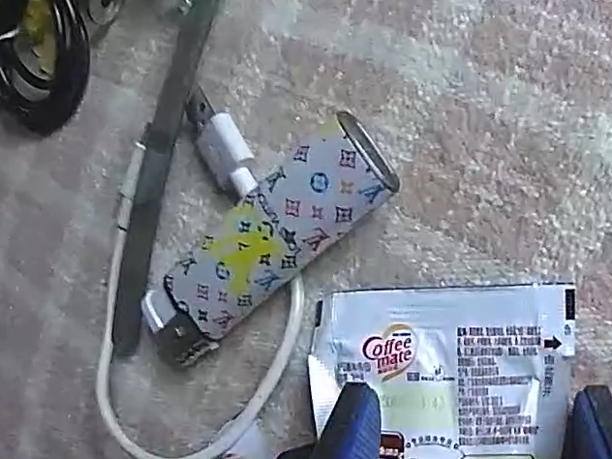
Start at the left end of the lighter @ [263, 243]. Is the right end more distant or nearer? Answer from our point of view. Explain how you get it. Ends: right [376, 142]; left [154, 347]
Axis, left to right (right, down, forward): x=0.70, y=-0.61, z=-0.37
Result: nearer
